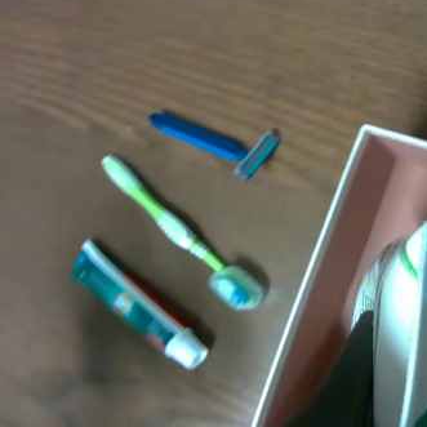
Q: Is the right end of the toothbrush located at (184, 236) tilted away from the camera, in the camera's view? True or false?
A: False.
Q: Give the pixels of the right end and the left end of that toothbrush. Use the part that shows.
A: (256, 305) and (102, 158)
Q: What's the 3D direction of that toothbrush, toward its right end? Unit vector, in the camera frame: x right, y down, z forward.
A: (0.61, 0.60, -0.52)
